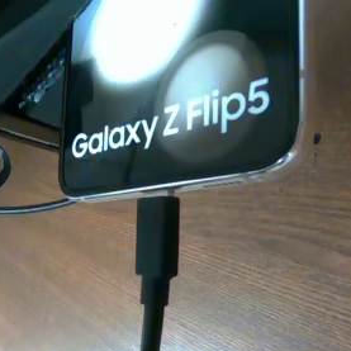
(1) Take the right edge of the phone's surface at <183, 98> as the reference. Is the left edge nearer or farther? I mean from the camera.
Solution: Farther.
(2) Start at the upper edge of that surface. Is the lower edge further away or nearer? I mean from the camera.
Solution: Nearer.
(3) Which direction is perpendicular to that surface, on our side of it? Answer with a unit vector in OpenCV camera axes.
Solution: [-0.60, -0.19, -0.78]
